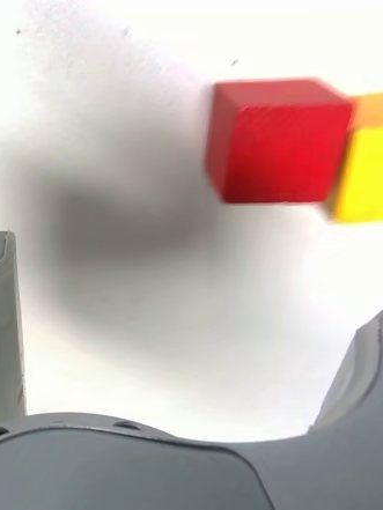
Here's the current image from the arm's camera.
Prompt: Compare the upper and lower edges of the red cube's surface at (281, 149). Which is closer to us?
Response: Upper

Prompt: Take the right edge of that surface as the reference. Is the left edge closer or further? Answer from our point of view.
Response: Closer

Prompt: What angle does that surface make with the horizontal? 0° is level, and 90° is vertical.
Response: 0 deg

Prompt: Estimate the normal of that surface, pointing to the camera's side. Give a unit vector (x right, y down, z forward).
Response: x=0.16, y=0.54, z=-0.83

